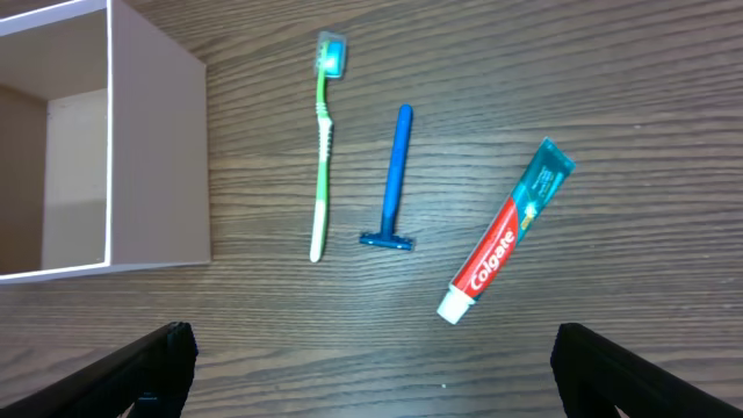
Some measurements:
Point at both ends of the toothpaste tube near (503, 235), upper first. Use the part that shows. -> (564, 146) and (446, 319)
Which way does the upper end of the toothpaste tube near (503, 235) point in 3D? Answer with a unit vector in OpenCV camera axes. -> x=0.58, y=-0.81, z=0.05
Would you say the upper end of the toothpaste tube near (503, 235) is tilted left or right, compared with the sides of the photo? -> right
